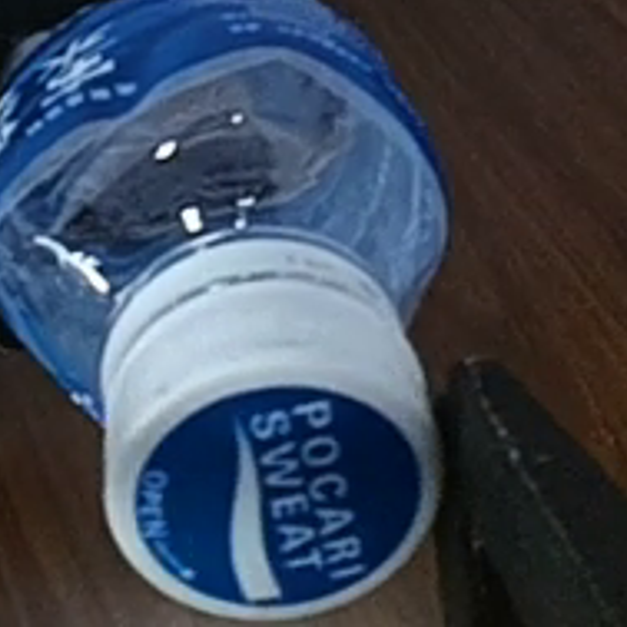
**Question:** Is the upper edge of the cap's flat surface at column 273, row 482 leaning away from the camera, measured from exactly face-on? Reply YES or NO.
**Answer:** NO

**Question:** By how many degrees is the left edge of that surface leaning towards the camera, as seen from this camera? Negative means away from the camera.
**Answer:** 5

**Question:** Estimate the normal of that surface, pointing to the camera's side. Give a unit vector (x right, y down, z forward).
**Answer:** (0.11, 0.52, -0.85)

